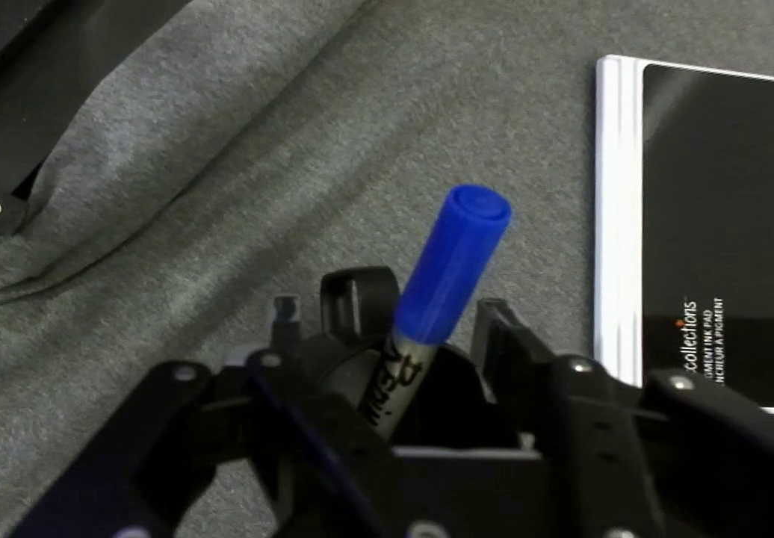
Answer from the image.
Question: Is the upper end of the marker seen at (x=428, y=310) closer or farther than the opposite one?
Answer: closer

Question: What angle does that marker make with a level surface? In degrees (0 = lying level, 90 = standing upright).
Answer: 49 deg

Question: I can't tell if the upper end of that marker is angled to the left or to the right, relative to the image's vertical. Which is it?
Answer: right

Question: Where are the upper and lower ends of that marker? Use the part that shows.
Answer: (x=485, y=187) and (x=372, y=431)

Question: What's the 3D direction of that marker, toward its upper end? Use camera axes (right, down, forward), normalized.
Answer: (0.25, -0.71, -0.66)

